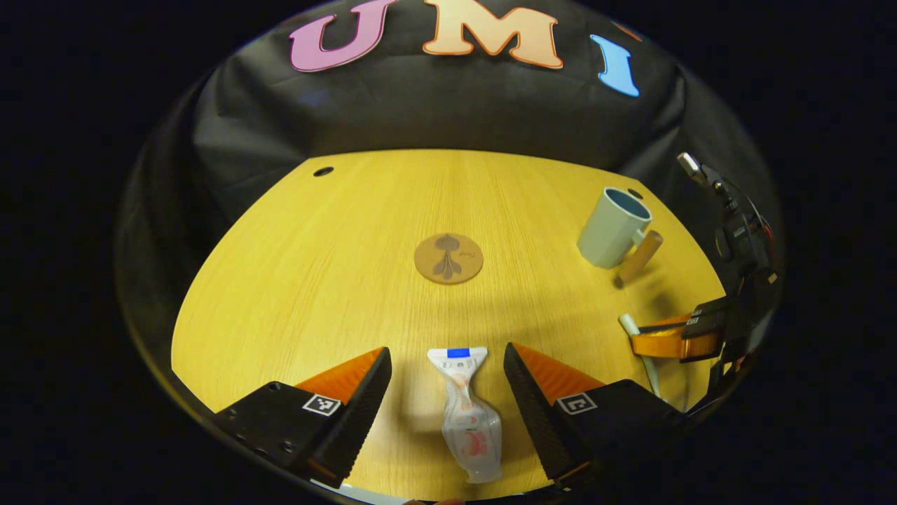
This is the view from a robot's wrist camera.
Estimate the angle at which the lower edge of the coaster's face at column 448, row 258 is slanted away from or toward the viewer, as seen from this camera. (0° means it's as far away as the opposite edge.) 40 degrees toward the viewer
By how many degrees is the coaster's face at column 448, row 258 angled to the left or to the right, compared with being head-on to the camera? 1 degree to the right
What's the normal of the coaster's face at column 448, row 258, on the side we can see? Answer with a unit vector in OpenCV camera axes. x=0.01, y=-0.67, z=-0.74
